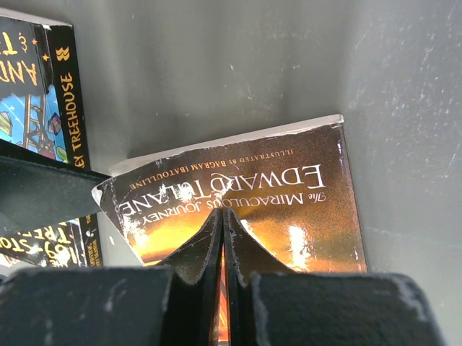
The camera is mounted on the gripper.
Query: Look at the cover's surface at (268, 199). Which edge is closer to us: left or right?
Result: the right edge
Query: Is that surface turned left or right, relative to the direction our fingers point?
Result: left
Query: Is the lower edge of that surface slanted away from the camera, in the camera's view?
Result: yes
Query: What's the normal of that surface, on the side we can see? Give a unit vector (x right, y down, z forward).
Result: [-0.27, 0.41, -0.87]
